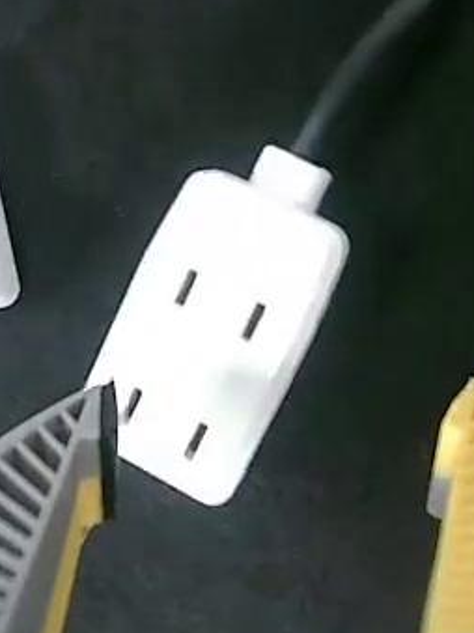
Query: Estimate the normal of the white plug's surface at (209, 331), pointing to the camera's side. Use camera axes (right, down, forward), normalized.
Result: (-0.16, 0.01, -0.99)
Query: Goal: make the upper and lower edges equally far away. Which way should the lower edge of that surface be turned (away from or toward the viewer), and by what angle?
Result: turn it 2° toward the viewer
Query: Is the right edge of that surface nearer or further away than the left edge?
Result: nearer
